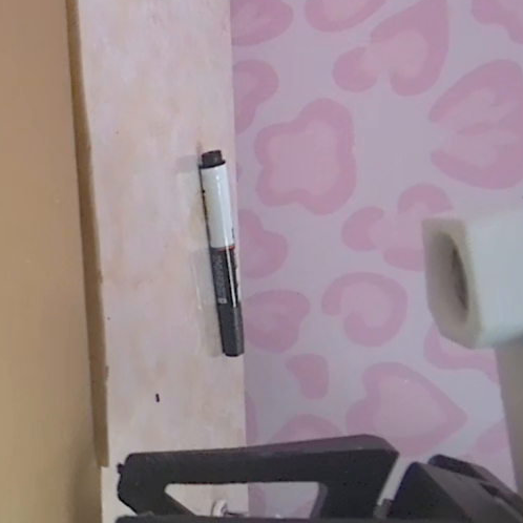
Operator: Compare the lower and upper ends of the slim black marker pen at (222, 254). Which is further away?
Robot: the lower end
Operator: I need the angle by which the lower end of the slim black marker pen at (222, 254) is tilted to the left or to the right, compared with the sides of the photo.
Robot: to the right by 5 degrees
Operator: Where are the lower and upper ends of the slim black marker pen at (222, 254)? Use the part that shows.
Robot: (232, 356) and (213, 150)
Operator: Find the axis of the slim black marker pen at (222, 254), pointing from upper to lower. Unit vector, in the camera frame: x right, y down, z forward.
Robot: (0.09, 0.95, 0.28)
